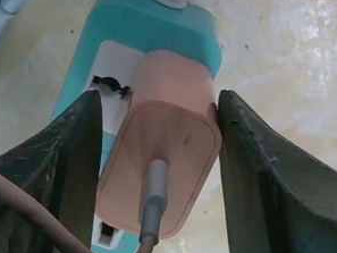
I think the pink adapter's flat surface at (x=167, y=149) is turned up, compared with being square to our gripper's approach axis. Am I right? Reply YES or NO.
YES
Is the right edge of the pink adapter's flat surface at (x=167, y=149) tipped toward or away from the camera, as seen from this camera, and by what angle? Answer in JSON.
{"direction": "toward", "degrees": 3}
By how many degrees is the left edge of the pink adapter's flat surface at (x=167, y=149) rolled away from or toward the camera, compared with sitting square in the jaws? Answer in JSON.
{"direction": "away", "degrees": 3}
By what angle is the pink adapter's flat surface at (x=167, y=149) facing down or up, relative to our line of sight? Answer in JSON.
{"direction": "down", "degrees": 25}
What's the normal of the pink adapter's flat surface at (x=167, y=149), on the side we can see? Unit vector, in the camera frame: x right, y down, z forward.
x=-0.05, y=0.38, z=-0.92
